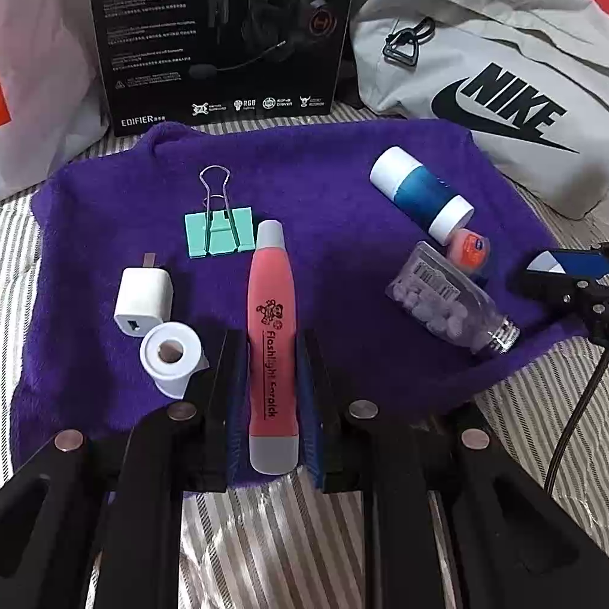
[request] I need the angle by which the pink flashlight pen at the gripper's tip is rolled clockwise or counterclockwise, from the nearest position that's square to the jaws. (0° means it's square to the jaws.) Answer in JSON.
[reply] {"direction": "CCW", "degrees": 2}
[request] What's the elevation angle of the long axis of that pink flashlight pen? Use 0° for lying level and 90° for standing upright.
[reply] 17 degrees.
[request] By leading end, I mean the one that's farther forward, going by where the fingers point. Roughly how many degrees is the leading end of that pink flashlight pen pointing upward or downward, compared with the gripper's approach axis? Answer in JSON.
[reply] {"direction": "up", "degrees": 55}
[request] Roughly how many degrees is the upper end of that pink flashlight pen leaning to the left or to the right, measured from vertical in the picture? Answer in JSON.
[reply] {"direction": "left", "degrees": 2}
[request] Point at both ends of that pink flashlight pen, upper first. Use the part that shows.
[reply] 267,220 and 275,475
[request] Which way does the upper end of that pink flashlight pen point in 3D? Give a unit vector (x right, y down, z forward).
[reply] [-0.05, -0.98, 0.18]
